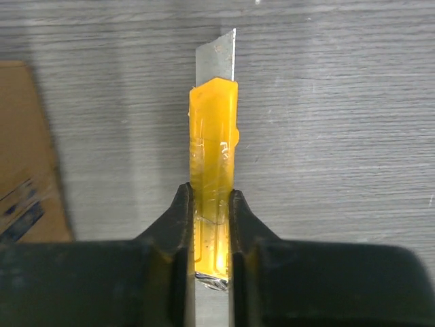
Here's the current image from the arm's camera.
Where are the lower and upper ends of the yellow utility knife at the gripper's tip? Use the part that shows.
(210, 289) and (213, 28)
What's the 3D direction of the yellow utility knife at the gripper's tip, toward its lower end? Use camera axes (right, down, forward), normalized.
[-0.02, 0.97, 0.24]
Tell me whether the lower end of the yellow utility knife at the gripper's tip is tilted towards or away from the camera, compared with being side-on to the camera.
Away from the camera
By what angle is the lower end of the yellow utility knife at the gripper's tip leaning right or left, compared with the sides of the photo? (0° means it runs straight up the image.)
1 degree left
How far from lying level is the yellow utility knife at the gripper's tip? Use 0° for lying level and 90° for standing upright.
8 degrees
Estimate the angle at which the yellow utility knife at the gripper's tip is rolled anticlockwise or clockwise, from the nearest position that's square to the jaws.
1 degree clockwise
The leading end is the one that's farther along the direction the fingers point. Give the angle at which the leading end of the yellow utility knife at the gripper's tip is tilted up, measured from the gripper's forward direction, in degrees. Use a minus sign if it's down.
54
